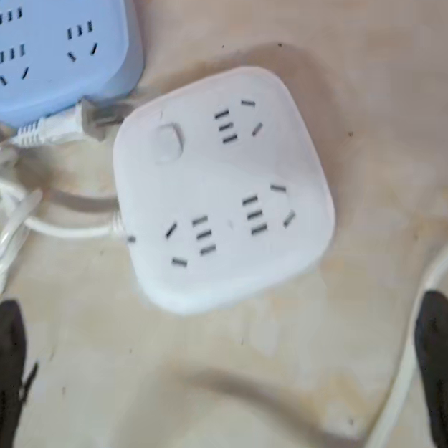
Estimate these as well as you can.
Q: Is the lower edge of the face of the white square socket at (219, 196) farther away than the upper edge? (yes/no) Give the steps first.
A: Normal (right, down, forward): [-0.17, -0.11, -0.98]
Result: no
